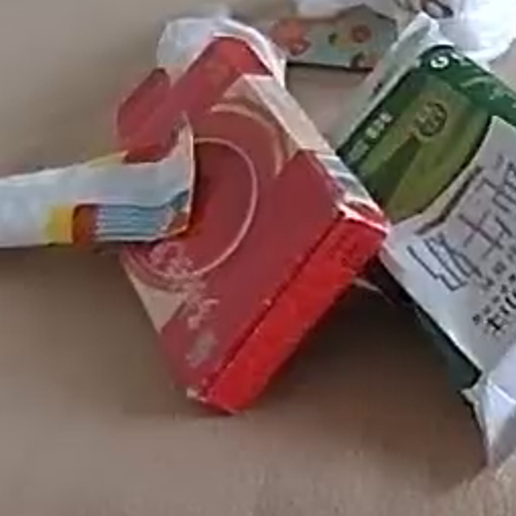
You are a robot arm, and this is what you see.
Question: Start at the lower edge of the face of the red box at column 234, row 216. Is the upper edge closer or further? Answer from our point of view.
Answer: further

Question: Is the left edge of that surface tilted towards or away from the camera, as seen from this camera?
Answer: away

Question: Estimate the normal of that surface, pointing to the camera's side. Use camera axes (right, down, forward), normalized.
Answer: x=-0.73, y=-0.39, z=-0.56

